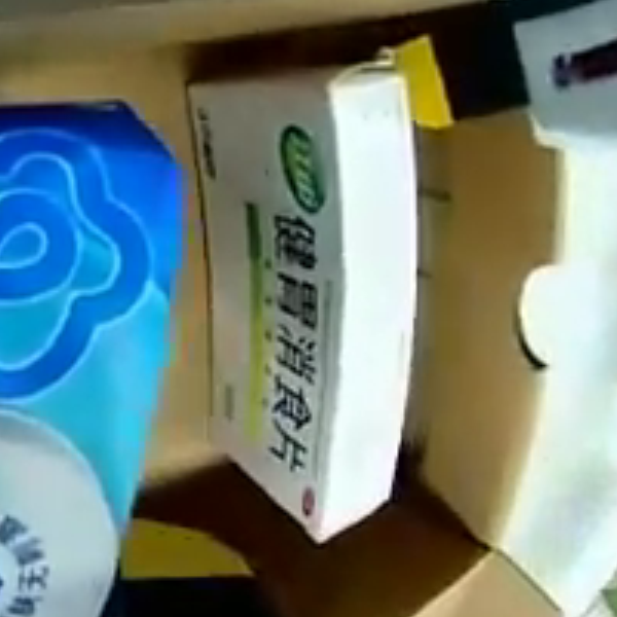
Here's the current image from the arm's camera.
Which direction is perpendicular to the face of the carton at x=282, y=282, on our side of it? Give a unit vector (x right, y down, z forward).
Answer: x=-0.75, y=0.25, z=-0.61
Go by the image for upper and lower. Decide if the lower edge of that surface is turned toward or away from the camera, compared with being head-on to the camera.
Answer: away
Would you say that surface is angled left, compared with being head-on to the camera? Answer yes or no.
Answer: yes
